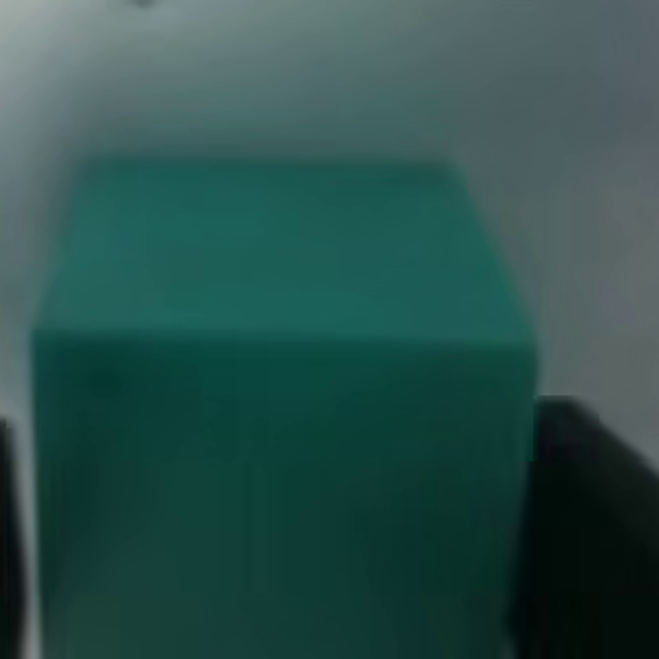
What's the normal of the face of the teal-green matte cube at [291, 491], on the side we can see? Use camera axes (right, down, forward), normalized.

(0.11, 0.45, -0.88)

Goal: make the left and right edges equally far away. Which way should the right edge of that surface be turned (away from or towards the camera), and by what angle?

turn it towards the camera by 5 degrees

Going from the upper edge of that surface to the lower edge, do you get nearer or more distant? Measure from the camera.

more distant

